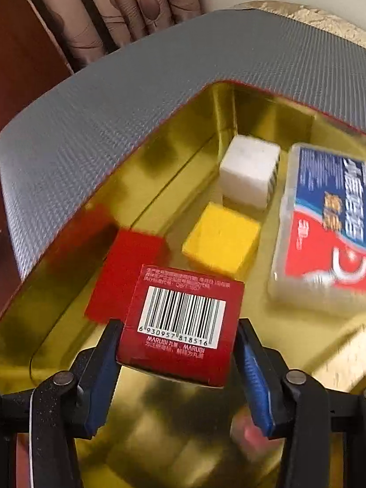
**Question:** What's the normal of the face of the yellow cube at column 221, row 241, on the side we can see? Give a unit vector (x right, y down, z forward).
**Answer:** (-0.18, -0.36, -0.91)

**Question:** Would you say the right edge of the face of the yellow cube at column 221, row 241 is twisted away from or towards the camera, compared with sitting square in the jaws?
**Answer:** Towards the camera.

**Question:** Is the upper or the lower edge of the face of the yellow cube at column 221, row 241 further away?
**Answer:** The upper edge.

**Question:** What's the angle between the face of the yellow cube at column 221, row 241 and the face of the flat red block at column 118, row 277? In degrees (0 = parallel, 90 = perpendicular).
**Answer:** 2°.

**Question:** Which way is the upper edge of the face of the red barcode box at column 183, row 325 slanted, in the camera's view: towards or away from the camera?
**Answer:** Away from the camera.

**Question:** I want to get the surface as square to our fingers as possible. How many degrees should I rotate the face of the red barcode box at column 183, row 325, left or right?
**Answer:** Turn it right by 8°.

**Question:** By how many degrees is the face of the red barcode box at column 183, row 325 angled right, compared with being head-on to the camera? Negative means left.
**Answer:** -4

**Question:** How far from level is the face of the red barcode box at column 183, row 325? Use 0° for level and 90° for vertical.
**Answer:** 8°.

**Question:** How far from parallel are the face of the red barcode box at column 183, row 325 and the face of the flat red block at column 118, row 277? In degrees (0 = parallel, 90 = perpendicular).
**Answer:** 8°.

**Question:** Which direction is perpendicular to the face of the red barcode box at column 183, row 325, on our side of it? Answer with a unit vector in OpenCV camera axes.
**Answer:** (-0.08, -0.46, -0.89)

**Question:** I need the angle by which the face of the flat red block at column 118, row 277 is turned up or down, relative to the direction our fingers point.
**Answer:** Up by 36°.

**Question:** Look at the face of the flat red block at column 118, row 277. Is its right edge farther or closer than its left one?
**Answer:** Closer.

